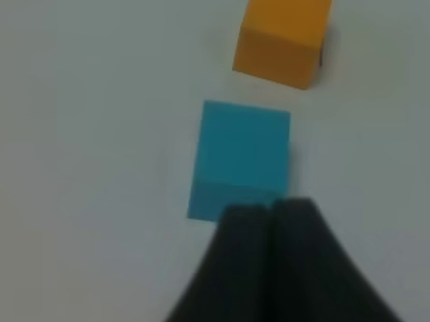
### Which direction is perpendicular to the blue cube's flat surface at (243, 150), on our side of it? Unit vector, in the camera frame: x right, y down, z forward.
x=0.11, y=-0.47, z=-0.87

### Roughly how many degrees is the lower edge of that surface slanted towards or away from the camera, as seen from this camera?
towards the camera by 29°

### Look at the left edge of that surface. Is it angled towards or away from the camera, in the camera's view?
towards the camera

